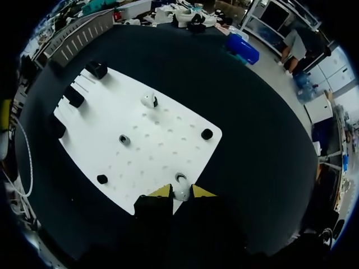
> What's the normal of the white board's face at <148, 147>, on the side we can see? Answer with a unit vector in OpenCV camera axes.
x=0.08, y=-0.22, z=-0.97
